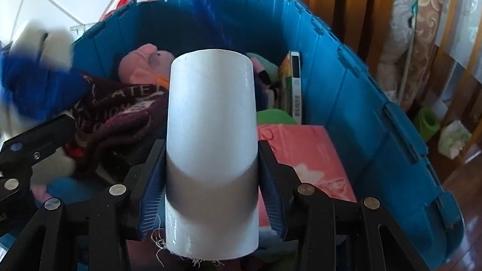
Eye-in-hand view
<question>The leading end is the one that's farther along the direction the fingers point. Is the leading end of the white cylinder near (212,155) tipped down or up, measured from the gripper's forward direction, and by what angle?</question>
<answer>Up by 59 degrees.</answer>
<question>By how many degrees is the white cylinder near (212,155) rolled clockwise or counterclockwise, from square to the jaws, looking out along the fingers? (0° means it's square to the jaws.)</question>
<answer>Counterclockwise by 2 degrees.</answer>
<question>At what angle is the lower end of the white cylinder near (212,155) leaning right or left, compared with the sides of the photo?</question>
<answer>Right by 1 degree.</answer>
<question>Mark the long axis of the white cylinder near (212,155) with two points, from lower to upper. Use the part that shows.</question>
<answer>(214,260) and (209,49)</answer>
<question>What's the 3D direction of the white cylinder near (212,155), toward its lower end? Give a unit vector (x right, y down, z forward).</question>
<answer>(0.04, 1.00, -0.06)</answer>
